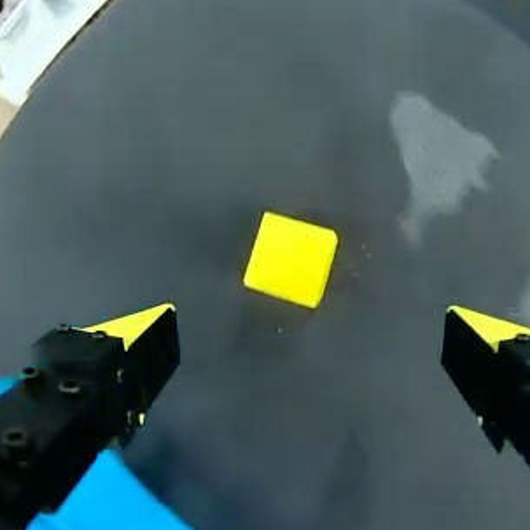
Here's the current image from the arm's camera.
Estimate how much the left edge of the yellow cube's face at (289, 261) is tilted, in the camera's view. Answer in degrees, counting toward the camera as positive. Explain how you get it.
Normal (right, down, forward): [-0.24, -0.04, -0.97]
Result: -10
